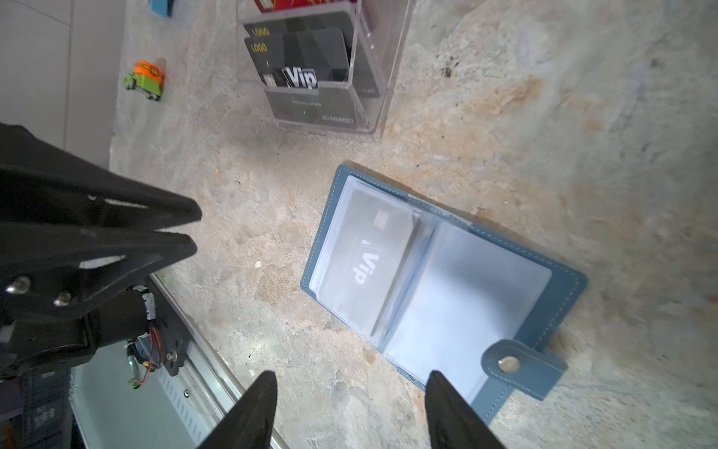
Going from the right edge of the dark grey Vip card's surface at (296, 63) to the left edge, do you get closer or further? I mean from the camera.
further
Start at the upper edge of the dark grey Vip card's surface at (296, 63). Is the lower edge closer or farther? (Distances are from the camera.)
farther
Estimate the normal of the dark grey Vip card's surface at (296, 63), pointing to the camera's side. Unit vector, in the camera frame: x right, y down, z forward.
x=-0.52, y=0.69, z=-0.51
